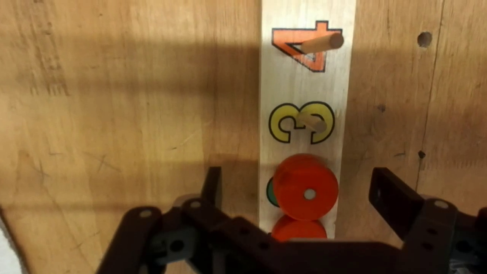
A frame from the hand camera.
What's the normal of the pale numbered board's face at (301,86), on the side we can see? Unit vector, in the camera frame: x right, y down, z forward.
x=0.06, y=0.23, z=-0.97
